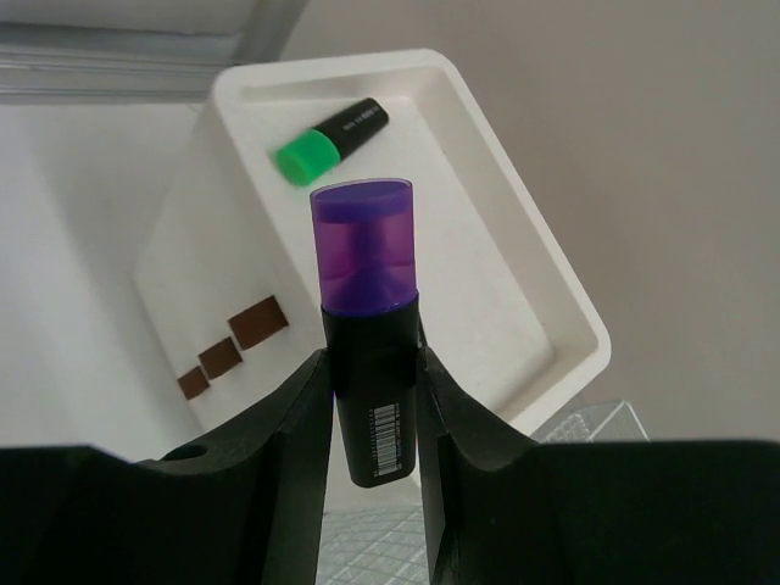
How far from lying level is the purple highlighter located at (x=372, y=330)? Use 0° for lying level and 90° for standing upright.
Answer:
40 deg
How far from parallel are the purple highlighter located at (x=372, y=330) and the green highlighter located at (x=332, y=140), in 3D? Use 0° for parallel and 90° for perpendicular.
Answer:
80 deg
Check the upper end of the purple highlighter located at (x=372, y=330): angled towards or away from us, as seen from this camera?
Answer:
towards us
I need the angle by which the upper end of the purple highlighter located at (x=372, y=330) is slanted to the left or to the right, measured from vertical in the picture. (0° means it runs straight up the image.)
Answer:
to the left by 5 deg
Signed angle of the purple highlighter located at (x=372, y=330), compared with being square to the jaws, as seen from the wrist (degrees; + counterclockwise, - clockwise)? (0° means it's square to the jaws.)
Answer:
2
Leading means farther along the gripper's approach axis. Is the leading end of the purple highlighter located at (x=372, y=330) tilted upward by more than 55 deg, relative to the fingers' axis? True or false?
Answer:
true
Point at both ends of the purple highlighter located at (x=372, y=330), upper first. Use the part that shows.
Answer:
(x=359, y=180) and (x=385, y=485)
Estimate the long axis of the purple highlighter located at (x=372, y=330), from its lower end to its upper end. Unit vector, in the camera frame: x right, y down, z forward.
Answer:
x=-0.06, y=-0.89, z=-0.46
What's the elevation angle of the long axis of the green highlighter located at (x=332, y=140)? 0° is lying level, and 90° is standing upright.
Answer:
0 deg
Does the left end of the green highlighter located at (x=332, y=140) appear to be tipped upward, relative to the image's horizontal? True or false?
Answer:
false
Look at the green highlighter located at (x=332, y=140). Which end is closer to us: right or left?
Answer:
the left end
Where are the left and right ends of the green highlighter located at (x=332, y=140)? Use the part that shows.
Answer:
(x=282, y=174) and (x=383, y=106)
